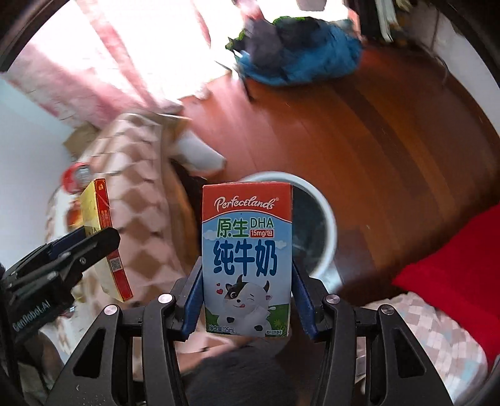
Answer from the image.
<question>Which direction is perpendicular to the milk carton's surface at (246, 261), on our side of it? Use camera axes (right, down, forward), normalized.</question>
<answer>(-0.12, -0.15, -0.98)</answer>
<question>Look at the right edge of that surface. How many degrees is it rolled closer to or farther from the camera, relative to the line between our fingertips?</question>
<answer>7° closer to the camera</answer>
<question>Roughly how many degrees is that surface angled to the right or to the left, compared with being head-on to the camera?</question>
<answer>8° to the left</answer>
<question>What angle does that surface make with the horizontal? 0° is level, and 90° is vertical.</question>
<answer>13°</answer>
